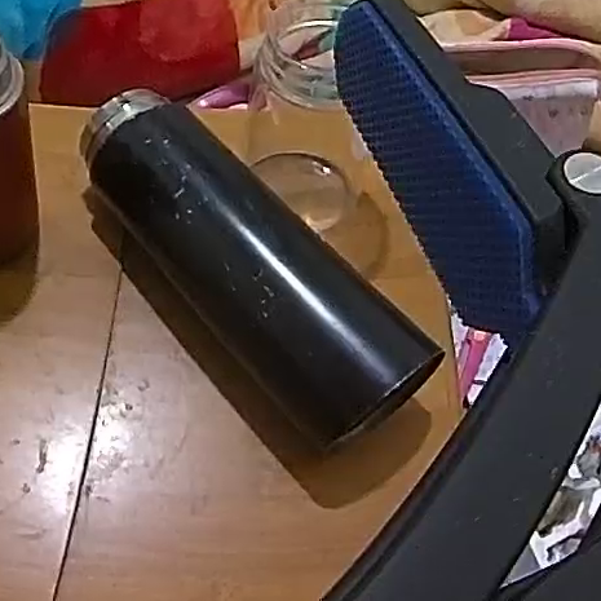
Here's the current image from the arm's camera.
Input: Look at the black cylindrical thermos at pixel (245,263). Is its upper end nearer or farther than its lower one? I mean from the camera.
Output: farther
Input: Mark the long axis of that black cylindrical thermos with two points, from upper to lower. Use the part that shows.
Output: (101,106) and (392,410)
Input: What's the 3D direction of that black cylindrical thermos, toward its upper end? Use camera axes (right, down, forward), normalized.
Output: x=-0.65, y=-0.69, z=0.31
